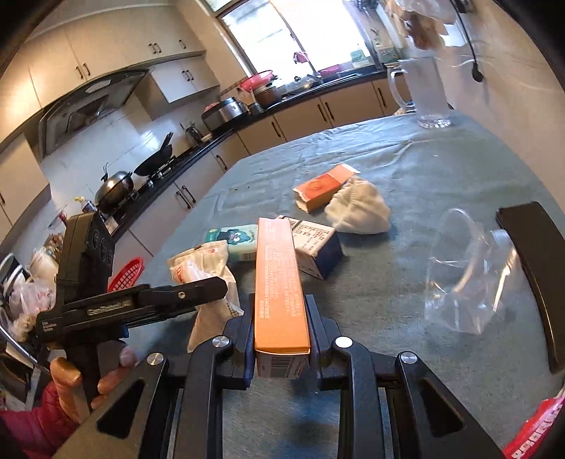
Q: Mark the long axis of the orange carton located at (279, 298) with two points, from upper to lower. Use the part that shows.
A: (274, 217) and (284, 378)
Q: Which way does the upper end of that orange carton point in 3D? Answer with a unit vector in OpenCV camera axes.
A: [-0.06, -0.54, 0.84]
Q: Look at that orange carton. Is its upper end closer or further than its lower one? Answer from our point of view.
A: Further.
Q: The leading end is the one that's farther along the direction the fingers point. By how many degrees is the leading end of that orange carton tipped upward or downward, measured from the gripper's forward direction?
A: 22 degrees upward.
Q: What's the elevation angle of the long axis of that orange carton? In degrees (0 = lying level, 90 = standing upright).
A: 2 degrees.
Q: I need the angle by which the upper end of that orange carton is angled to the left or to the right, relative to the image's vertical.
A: 4 degrees to the left.
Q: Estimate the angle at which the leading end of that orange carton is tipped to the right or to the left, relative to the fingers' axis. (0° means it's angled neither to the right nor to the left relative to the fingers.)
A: 3 degrees to the left.
